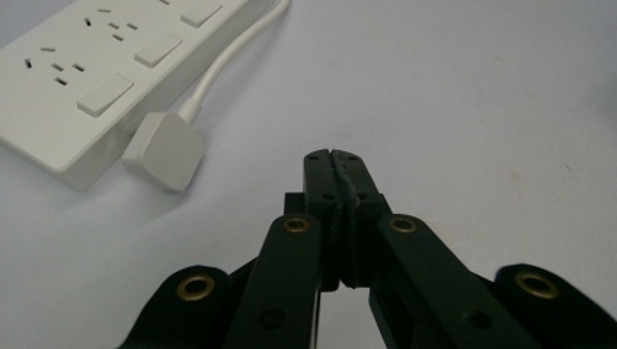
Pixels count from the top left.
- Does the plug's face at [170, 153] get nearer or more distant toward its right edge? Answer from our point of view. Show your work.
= Normal (right, down, forward): [0.89, 0.05, -0.45]
Result: More distant
